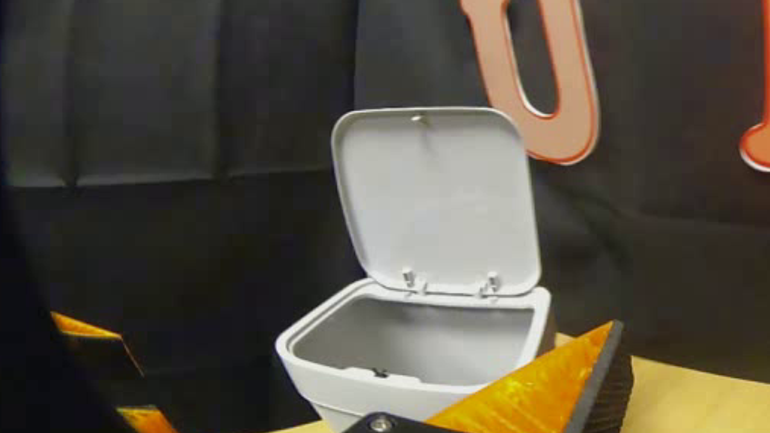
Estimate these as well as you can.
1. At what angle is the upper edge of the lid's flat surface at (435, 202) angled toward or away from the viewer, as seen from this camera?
17 degrees toward
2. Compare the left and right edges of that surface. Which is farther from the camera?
left
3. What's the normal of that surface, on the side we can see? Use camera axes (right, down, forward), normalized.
x=-0.44, y=0.30, z=-0.85
